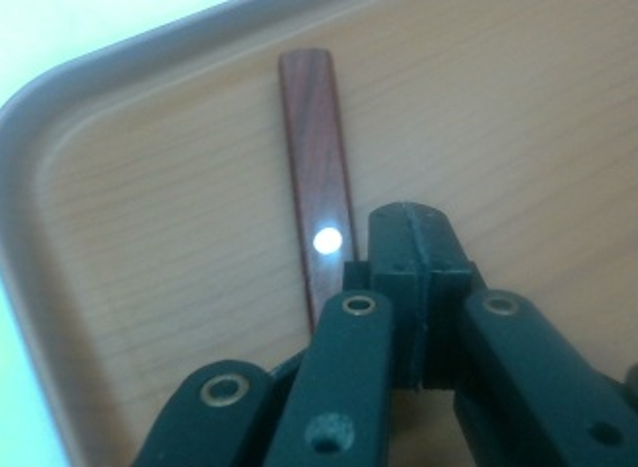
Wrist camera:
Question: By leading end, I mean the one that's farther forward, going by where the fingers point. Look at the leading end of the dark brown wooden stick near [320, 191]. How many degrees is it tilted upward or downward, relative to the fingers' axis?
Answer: Upward by 56 degrees

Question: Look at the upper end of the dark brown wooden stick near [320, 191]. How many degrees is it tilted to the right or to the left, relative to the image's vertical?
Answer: To the left by 5 degrees

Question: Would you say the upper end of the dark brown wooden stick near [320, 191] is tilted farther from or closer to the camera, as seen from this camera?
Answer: Farther from the camera

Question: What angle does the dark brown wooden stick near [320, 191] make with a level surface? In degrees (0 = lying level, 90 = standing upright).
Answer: 5 degrees

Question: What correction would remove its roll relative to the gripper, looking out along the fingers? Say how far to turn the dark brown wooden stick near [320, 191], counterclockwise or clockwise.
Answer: Turn it clockwise by 7 degrees

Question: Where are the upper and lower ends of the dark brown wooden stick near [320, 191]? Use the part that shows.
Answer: [309, 49] and [331, 325]

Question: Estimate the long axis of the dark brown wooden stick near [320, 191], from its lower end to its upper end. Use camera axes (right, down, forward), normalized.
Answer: (-0.07, -0.96, 0.27)

